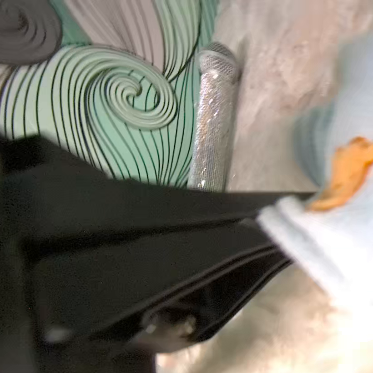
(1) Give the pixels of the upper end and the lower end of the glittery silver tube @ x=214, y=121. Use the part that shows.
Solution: x=221, y=44 and x=207, y=191
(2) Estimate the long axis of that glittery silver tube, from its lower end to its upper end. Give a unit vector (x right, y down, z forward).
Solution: x=0.14, y=-0.98, z=0.13
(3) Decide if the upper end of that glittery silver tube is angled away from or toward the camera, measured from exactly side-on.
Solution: away from the camera
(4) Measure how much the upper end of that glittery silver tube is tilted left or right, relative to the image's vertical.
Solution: right by 5°
